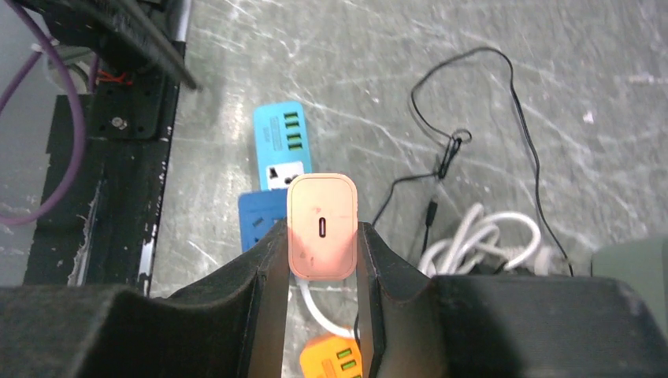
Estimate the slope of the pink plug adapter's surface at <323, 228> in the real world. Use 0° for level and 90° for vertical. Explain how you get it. Normal (right, down, forward): [-0.01, 0.06, -1.00]
Up: [-0.02, -0.21, -0.98]
Result: 16 degrees
